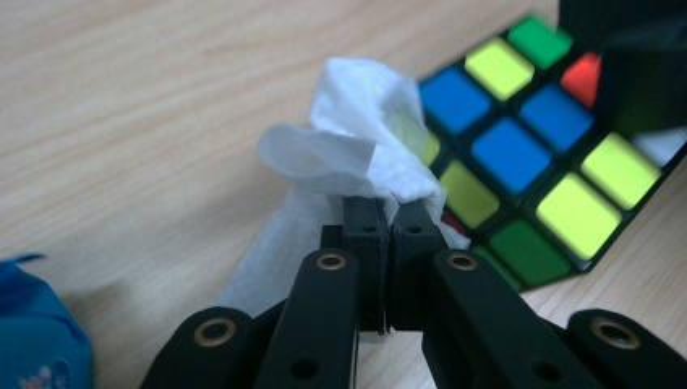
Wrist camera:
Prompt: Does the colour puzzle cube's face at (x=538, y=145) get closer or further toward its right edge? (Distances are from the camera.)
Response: further

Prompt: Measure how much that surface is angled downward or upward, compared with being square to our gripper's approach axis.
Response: 41 degrees upward

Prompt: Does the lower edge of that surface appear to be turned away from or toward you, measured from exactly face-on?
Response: toward me

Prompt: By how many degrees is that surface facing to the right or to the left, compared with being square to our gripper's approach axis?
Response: 7 degrees to the right

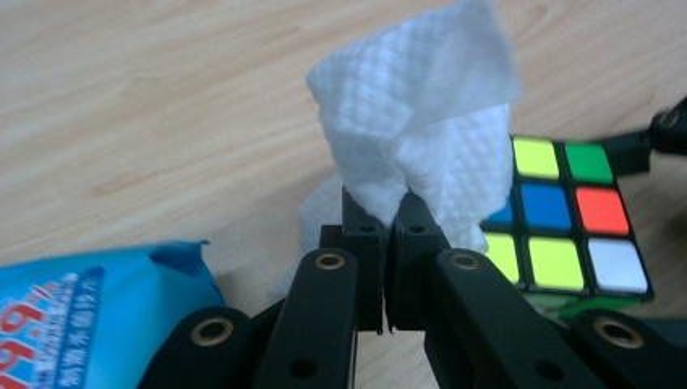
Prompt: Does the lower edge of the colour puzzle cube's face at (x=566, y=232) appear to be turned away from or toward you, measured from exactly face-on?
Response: toward me

